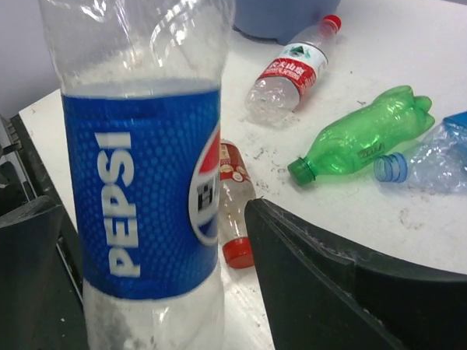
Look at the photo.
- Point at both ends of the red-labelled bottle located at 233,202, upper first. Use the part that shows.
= 231,139 and 234,267
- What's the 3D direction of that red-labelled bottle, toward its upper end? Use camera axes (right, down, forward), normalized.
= (-0.02, -0.89, 0.46)
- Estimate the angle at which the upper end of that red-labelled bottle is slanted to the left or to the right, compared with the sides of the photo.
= left by 1 degree
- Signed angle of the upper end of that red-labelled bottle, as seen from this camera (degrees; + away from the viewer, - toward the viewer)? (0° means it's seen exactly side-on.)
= 24
